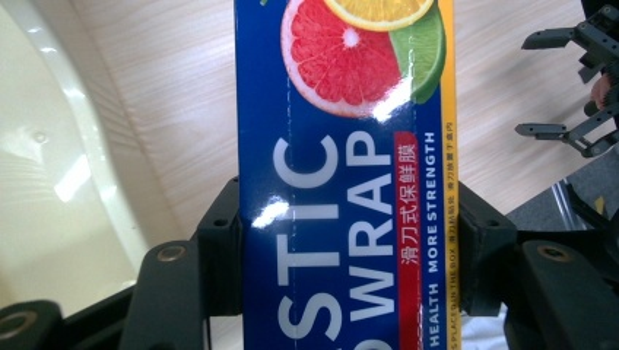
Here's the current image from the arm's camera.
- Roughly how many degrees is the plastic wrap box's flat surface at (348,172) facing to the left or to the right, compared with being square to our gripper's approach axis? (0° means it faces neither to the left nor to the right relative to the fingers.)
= 1° right.
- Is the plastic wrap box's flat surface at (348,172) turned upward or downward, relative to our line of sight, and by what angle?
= 1° up.
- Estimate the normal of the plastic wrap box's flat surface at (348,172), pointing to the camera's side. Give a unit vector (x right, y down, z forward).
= x=0.01, y=-0.01, z=-1.00
